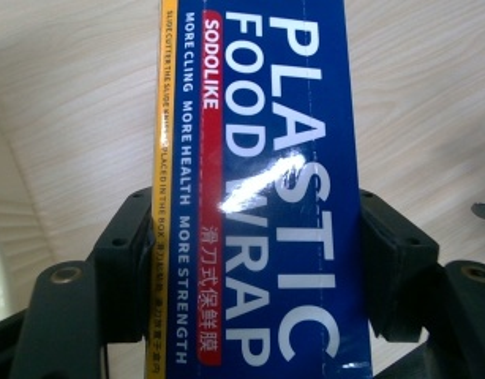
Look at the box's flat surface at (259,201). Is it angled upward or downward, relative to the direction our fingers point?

up

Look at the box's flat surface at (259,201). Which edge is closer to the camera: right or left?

left

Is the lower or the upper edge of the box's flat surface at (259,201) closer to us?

lower

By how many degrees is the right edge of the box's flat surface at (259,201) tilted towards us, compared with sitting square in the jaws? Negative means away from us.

-6

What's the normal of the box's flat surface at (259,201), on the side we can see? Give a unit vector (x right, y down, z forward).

x=0.18, y=-0.21, z=-0.96

